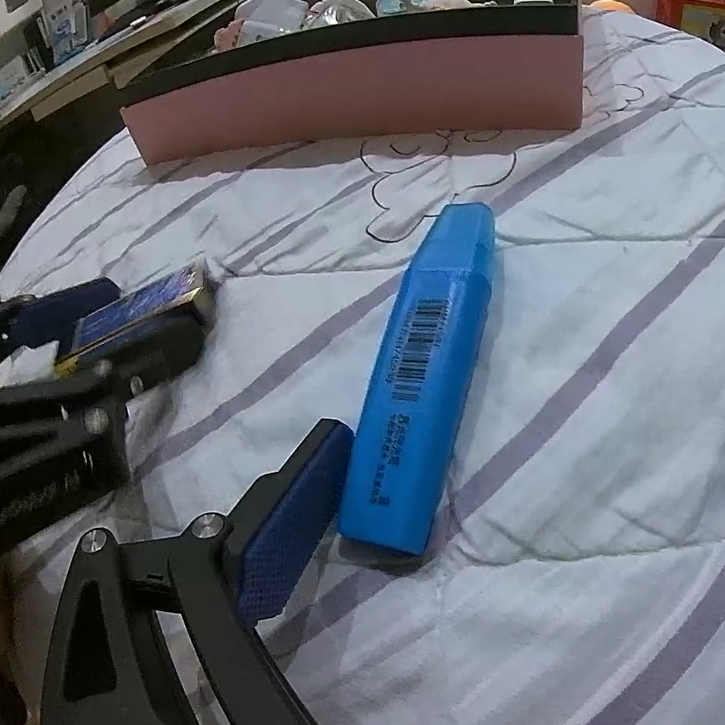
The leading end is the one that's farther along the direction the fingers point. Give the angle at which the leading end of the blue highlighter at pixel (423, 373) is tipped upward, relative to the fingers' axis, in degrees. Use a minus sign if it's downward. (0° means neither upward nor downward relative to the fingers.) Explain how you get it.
Ends: upper (475, 201); lower (381, 546)
Axis, lower to upper (right, down, forward): (0.31, -0.88, 0.37)
Fingers: (0.36, -0.39, 0.85)
Result: 39
